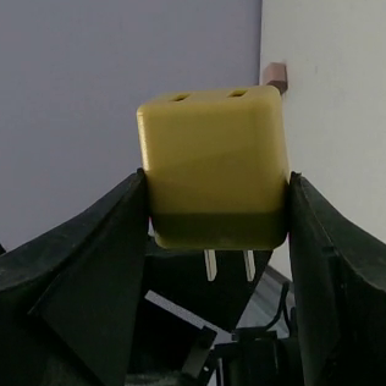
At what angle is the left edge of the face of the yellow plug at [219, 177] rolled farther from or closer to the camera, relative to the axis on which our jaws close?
9 degrees farther from the camera
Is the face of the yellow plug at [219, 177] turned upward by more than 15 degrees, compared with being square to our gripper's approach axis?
Yes
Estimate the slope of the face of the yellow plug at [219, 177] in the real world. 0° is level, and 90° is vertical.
63 degrees
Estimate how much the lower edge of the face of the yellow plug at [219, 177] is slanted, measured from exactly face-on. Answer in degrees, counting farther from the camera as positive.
19
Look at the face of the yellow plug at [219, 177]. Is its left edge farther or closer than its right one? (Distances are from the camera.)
Farther
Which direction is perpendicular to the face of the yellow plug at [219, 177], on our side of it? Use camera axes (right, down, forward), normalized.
(-0.25, 0.35, -0.90)
